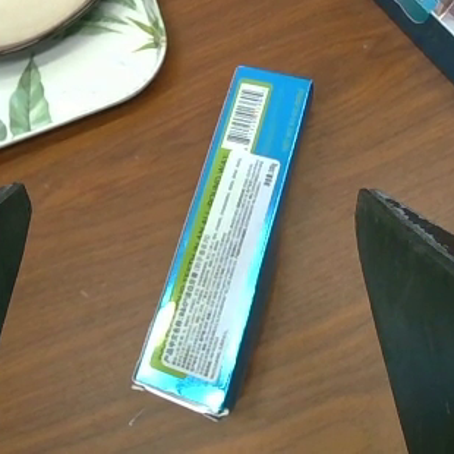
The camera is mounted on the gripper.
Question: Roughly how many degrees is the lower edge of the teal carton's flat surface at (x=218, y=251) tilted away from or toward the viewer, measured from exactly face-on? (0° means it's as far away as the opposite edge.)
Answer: Toward the viewer by 12°

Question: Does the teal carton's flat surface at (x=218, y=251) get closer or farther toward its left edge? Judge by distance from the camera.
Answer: Farther

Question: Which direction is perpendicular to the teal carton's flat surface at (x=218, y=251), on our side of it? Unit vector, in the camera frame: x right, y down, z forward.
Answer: [-0.15, -0.24, -0.96]

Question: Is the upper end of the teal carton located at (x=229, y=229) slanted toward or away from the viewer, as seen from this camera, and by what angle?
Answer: Away from the viewer by 12°

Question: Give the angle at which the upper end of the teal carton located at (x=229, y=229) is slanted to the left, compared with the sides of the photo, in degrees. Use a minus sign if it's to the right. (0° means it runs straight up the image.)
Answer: -15

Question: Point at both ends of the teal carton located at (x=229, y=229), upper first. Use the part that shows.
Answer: (x=273, y=69) and (x=180, y=406)

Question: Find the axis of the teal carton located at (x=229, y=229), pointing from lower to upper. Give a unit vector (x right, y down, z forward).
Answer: [0.27, -0.94, 0.19]

